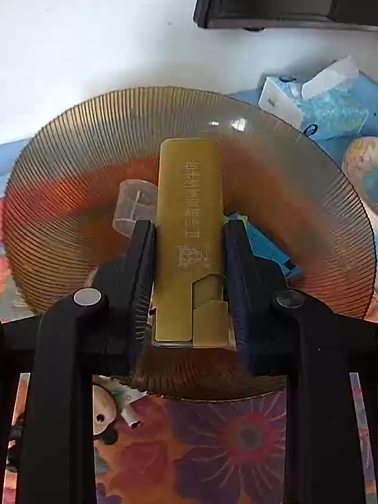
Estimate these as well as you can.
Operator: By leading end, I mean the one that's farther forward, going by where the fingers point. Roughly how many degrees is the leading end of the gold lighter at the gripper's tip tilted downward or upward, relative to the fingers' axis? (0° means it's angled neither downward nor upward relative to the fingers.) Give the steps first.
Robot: Ends: upper (192, 137); lower (189, 350)
Axis, lower to upper (right, down, forward): x=0.01, y=-0.95, z=0.32
Fingers: x=-0.02, y=-0.55, z=0.83
Result: up by 38 deg
